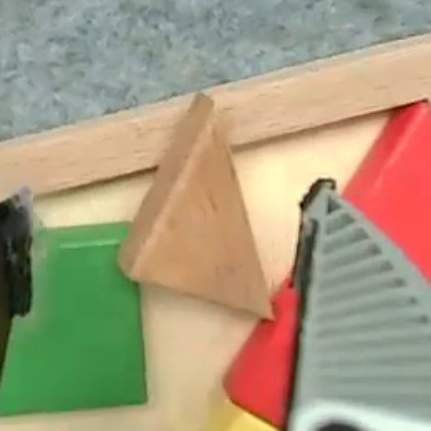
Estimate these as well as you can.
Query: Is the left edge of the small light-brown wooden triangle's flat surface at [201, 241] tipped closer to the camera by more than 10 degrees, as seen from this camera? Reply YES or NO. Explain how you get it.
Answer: Normal (right, down, forward): x=0.44, y=0.28, z=-0.85
Result: YES
